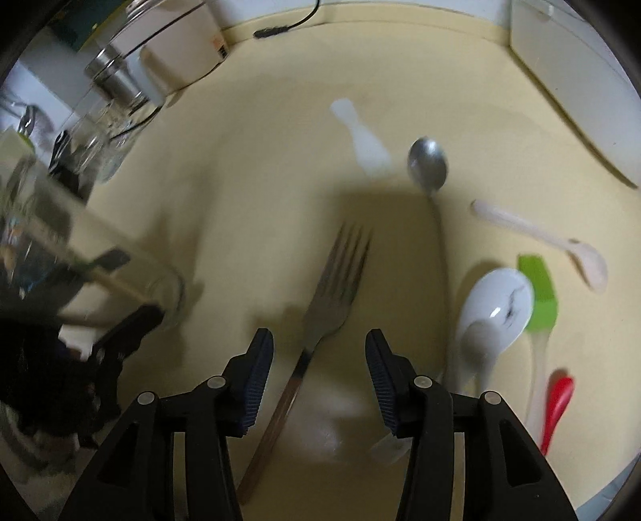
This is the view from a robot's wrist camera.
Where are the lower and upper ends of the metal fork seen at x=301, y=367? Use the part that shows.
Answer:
x=238, y=502 and x=360, y=227
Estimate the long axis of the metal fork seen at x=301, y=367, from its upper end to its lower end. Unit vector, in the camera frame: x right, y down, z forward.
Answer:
[-0.39, 0.90, -0.21]
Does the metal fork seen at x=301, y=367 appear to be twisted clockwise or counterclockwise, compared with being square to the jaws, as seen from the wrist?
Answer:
clockwise
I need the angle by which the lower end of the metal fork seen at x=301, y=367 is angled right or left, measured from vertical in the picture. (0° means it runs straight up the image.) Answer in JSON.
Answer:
{"direction": "left", "degrees": 24}
